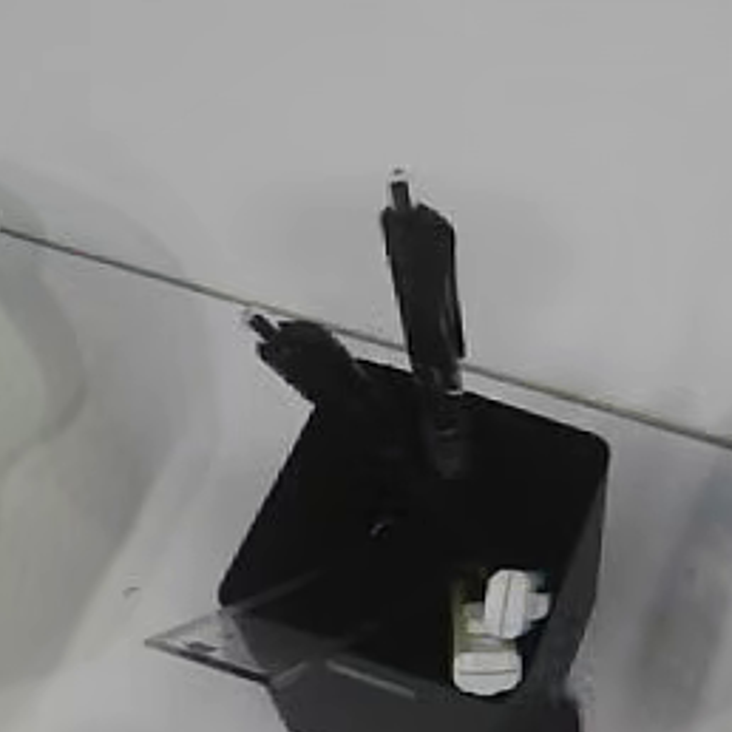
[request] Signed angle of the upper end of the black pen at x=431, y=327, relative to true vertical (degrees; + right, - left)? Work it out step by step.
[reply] Ends: upper x=407, y=170; lower x=454, y=480
Axis, lower to upper (right, down, forward): x=-0.14, y=-0.75, z=-0.65
Up: x=-0.13, y=-0.52, z=-0.84
Result: 1
